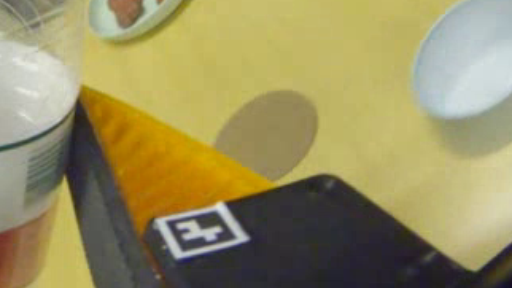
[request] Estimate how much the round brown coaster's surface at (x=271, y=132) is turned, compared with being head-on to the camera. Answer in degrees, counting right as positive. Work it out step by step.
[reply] Normal (right, down, forward): x=-0.55, y=-0.37, z=-0.75
Result: -35
